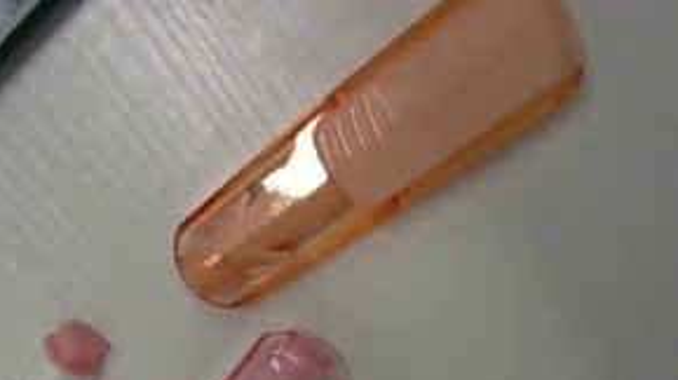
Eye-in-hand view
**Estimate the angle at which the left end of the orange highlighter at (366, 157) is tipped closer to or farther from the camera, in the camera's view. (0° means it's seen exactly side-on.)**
5° farther from the camera

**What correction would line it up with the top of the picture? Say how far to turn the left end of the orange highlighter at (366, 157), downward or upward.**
turn it 33° upward

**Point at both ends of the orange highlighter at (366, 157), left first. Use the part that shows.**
(180, 277) and (575, 23)

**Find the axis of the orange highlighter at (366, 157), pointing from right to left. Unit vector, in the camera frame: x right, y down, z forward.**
[-0.85, 0.51, 0.12]

